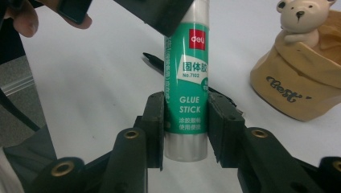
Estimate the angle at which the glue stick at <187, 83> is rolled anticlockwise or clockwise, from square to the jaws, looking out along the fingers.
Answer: 1° clockwise
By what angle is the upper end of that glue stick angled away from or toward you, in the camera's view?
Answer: 3° toward
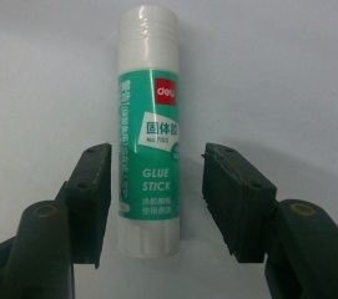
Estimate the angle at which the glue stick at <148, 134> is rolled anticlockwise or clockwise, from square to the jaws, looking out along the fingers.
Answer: 2° anticlockwise
